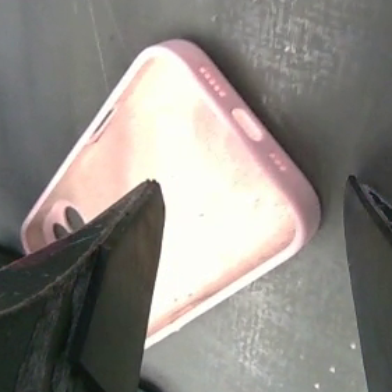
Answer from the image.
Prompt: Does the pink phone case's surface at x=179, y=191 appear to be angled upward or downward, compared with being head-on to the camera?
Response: Down

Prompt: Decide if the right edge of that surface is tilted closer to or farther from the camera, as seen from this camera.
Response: Closer

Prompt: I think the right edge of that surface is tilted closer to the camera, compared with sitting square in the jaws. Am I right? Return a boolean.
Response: True

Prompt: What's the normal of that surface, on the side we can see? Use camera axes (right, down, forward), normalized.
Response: (-0.65, 0.39, -0.65)

